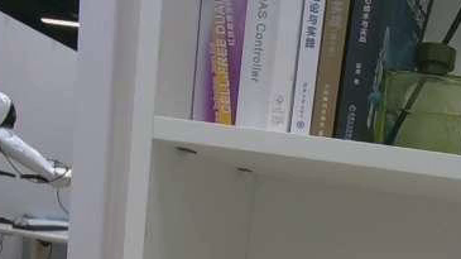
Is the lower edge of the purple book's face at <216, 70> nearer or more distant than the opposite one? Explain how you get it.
Normal (right, down, forward): x=-0.38, y=-0.18, z=-0.91
Result: Nearer
